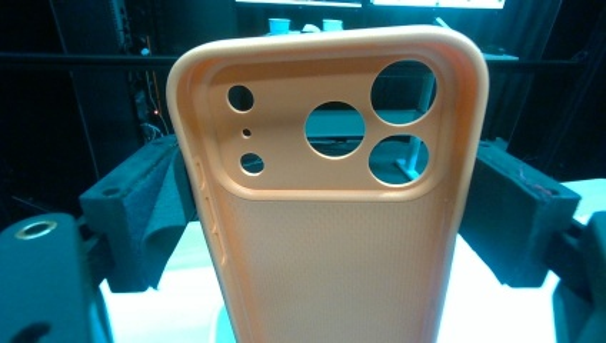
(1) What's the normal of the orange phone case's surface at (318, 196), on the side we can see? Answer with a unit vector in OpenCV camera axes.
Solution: [-0.11, 0.37, -0.92]
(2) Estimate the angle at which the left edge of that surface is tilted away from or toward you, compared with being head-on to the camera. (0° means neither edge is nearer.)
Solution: 4° away from me
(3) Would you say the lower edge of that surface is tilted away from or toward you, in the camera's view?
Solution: Away from me
